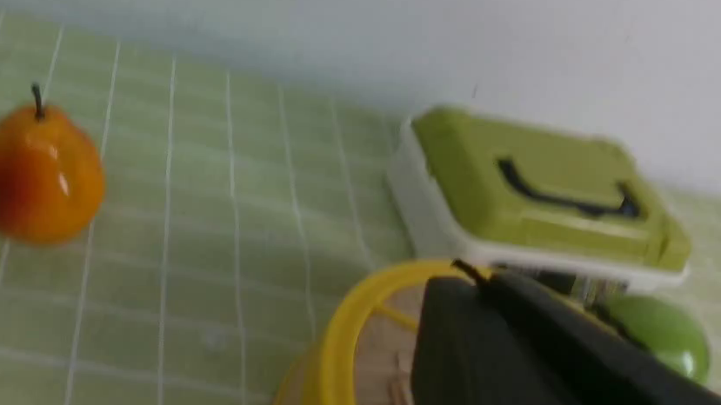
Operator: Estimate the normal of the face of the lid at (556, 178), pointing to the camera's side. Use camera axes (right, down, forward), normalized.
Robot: (0.43, -0.67, -0.60)
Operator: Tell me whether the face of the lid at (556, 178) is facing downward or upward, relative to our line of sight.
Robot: Up
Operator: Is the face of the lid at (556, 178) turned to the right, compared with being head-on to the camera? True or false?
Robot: True
